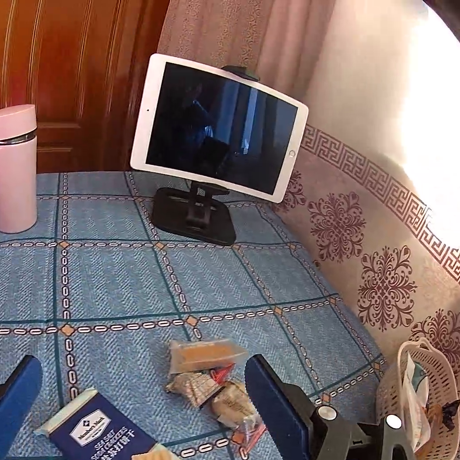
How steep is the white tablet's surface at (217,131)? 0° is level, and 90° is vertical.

80 degrees.

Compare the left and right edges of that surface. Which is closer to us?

Left.

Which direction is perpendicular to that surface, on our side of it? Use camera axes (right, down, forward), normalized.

(0.30, 0.41, -0.86)

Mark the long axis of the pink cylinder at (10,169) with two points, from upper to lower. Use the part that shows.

(11,105) and (14,233)

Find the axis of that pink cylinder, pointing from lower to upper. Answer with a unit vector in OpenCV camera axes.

(0.41, -0.80, -0.44)

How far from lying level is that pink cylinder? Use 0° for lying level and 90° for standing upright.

87 degrees.

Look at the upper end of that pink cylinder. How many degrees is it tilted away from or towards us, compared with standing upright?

Towards by 1 degree.

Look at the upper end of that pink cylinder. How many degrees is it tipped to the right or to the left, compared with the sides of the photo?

Left by 1 degree.

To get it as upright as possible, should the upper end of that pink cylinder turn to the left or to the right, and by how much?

Turn it left by 3 degrees.

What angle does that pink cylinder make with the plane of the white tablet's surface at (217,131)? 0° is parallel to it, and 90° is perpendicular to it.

10 degrees.

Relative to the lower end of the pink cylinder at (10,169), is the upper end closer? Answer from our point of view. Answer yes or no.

Yes.

